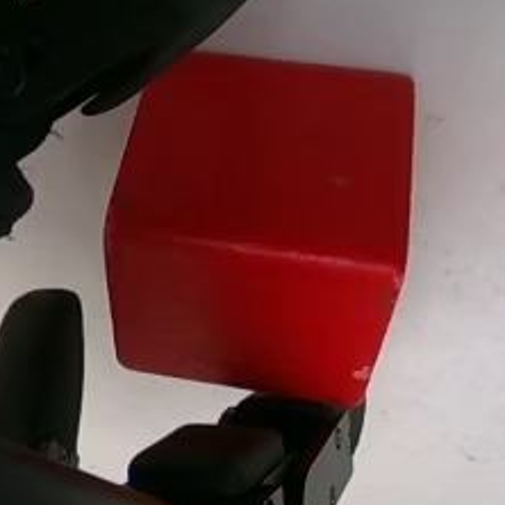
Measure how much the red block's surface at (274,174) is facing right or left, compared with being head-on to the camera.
11 deg right
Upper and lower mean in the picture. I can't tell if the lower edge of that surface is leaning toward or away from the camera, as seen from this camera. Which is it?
Toward
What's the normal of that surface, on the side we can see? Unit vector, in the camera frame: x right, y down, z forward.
(0.12, -0.64, -0.76)
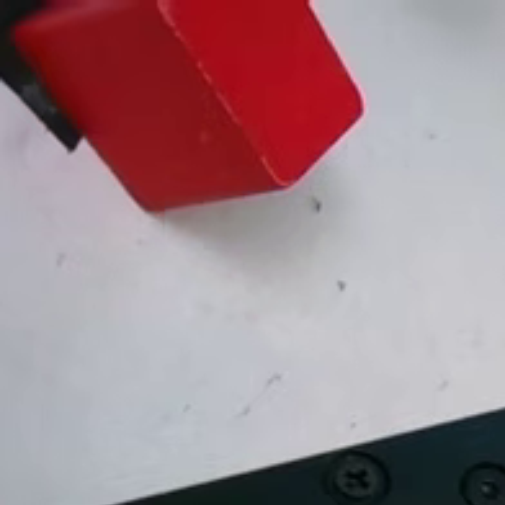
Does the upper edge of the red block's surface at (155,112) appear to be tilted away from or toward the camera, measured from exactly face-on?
Toward
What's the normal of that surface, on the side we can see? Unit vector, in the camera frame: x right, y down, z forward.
(-0.55, 0.56, -0.62)
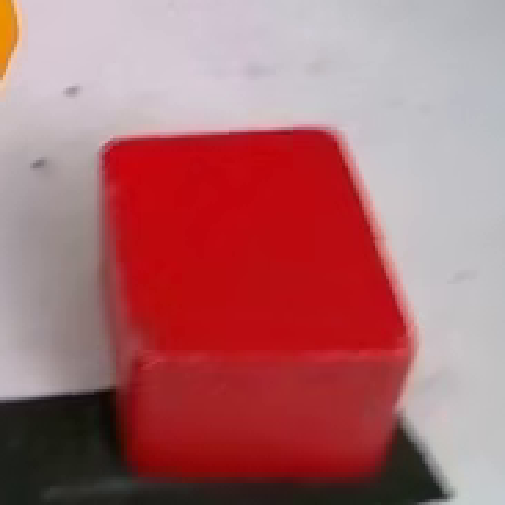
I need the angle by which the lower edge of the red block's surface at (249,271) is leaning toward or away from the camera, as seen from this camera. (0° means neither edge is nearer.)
32 deg toward
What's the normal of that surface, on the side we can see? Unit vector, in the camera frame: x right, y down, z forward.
(0.08, -0.54, -0.84)
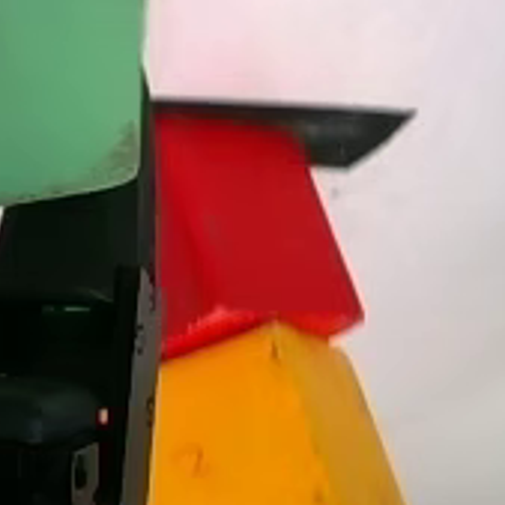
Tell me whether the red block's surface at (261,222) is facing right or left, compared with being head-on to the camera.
Right
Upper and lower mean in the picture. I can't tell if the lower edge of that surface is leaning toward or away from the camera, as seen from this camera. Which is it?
Toward
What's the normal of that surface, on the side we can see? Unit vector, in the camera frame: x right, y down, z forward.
(0.63, -0.49, -0.61)
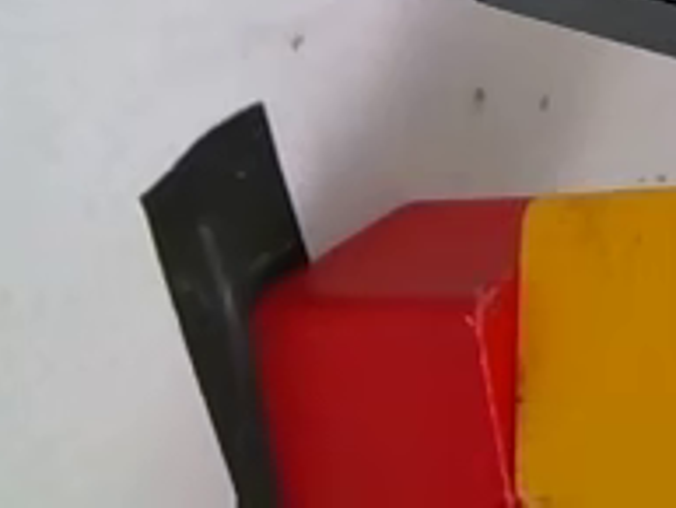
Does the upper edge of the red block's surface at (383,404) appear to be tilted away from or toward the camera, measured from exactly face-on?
Toward
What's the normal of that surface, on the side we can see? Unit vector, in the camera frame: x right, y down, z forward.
(-0.56, 0.38, -0.74)
